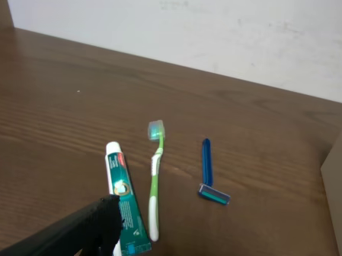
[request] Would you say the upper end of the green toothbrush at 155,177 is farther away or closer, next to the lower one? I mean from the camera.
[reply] farther away
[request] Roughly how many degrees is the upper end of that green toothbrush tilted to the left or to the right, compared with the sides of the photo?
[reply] right by 3 degrees
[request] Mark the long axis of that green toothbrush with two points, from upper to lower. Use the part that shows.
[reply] 158,120 and 151,241
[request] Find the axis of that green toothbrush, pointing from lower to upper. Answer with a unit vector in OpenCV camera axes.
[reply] (-0.01, -0.60, 0.80)
